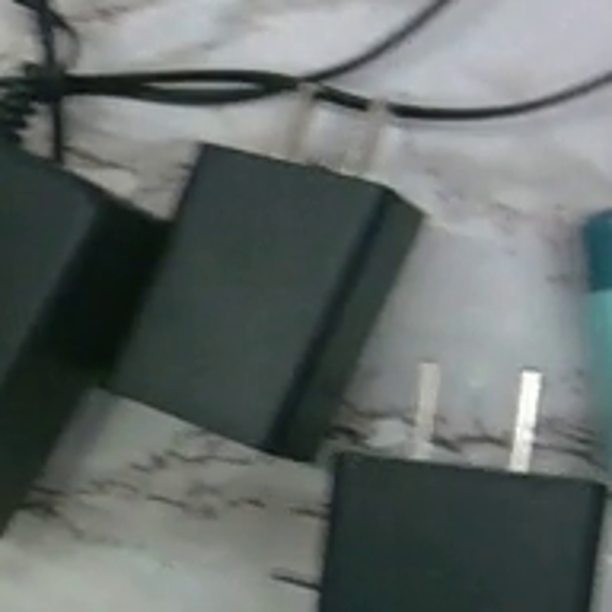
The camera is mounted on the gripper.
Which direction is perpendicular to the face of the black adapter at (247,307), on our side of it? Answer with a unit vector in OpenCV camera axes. [-0.11, -0.08, -0.99]
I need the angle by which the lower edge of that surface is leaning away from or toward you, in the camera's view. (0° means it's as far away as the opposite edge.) 4° toward
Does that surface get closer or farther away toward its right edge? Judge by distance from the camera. closer
